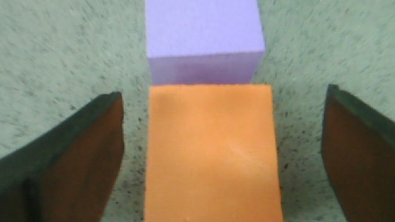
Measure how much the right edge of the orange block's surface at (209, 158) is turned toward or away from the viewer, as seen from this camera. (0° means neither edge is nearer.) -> 3° away from the viewer.
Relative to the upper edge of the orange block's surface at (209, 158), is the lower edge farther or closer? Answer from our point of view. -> Closer.
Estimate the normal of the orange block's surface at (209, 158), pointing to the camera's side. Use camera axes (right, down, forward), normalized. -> x=0.02, y=-0.30, z=-0.95
